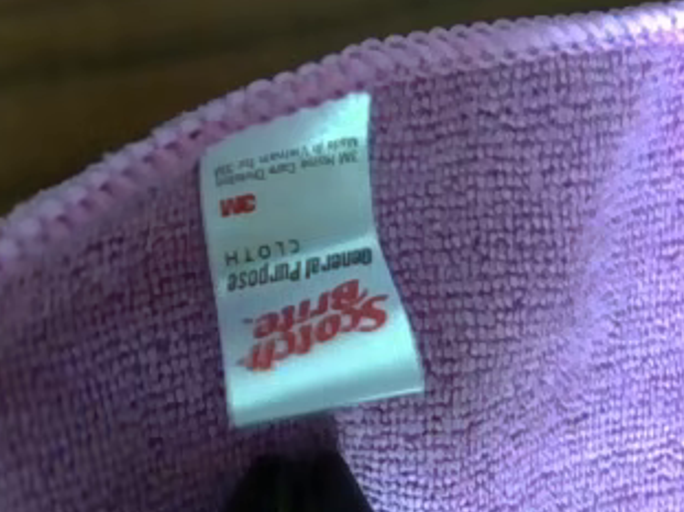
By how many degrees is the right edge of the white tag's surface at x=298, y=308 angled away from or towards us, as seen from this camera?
12 degrees away from us.
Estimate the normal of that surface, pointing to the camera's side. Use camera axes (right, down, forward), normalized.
x=0.27, y=0.06, z=-0.96
